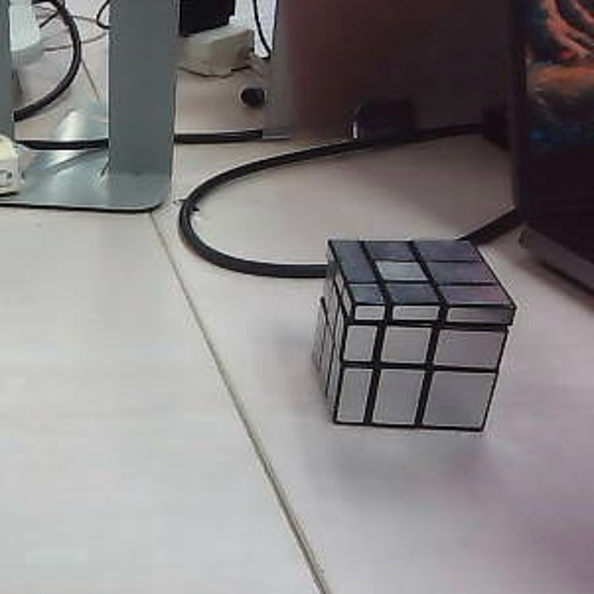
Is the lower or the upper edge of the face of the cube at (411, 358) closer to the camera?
The upper edge.
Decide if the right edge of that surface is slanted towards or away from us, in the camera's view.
Away from us.
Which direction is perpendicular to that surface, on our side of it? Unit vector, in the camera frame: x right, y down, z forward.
x=0.14, y=0.47, z=-0.87
